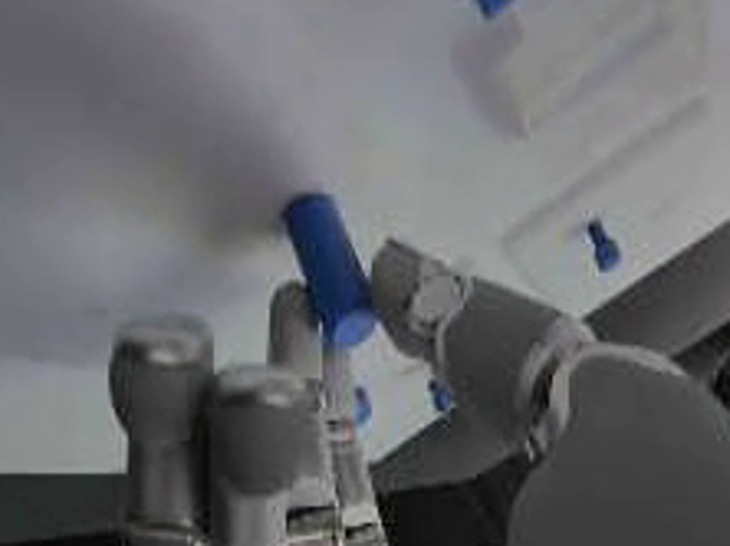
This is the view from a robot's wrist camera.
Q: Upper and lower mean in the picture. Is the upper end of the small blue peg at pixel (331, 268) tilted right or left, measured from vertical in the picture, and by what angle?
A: 21 degrees left.
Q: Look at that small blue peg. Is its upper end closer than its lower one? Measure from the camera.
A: No.
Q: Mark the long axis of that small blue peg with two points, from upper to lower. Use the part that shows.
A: (303, 192) and (360, 343)
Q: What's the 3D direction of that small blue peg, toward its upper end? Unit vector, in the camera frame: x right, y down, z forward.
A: [-0.37, -0.71, 0.60]
